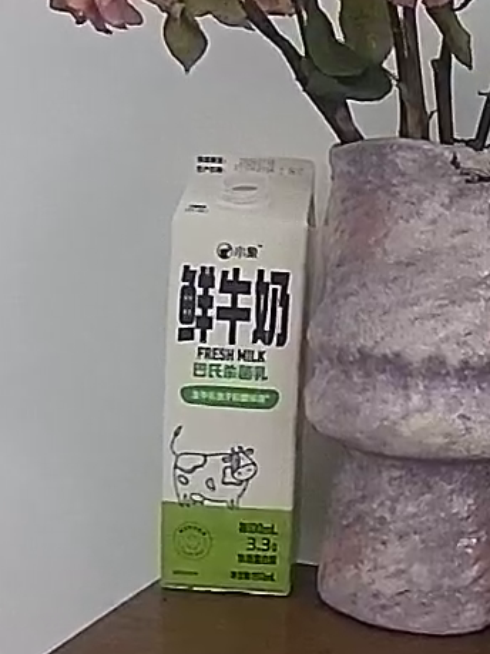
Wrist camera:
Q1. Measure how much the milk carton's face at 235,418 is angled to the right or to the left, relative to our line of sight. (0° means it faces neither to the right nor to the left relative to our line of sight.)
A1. Left by 9°

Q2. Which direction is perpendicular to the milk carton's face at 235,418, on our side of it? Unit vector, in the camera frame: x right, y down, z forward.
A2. [-0.14, 0.07, -0.99]

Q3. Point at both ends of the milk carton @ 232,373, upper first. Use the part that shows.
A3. 251,156 and 221,590

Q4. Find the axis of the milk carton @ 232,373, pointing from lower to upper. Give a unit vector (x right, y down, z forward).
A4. [0.07, -0.99, -0.07]

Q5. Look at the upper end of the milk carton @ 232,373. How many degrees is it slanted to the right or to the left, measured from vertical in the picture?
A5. Right by 4°

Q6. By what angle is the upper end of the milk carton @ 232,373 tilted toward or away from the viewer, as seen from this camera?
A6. Toward by 7°

